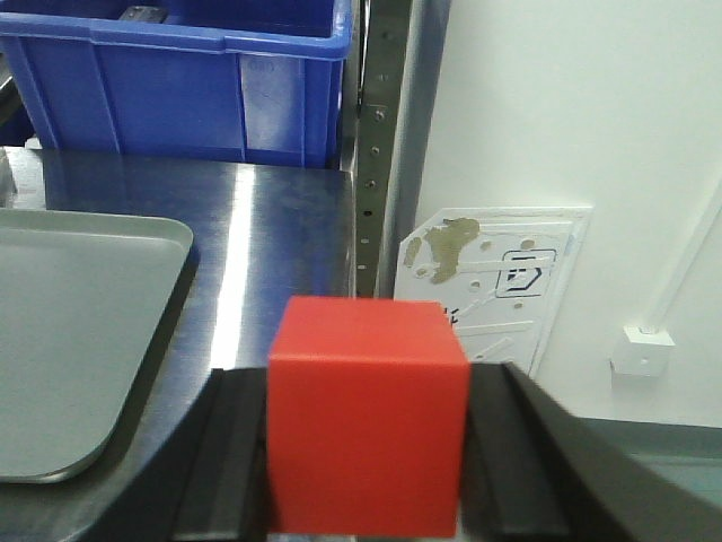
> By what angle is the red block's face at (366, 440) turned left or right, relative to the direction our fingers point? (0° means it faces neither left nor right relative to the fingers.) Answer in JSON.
{"direction": "right", "degrees": 2}
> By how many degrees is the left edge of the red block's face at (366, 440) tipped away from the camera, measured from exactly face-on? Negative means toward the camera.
-4
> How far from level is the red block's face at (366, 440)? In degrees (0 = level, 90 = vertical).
69 deg
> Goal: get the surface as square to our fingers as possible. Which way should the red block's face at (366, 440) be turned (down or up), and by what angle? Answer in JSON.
{"turn": "down", "degrees": 7}
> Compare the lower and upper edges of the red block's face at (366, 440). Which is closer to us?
upper
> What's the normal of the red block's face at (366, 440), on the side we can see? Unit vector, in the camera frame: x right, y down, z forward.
x=0.05, y=0.27, z=-0.96
